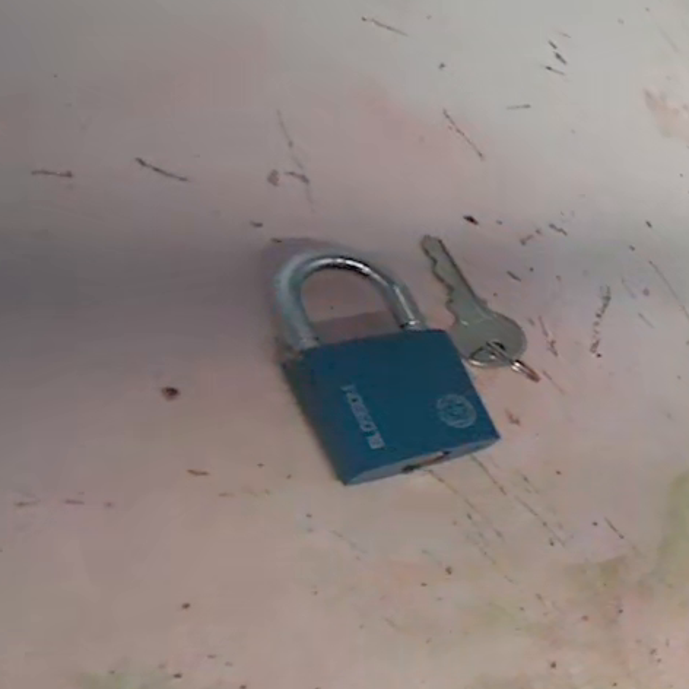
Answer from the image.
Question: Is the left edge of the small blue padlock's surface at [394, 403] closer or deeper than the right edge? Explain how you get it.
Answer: Normal (right, down, forward): (0.30, -0.43, -0.85)
Result: Closer.

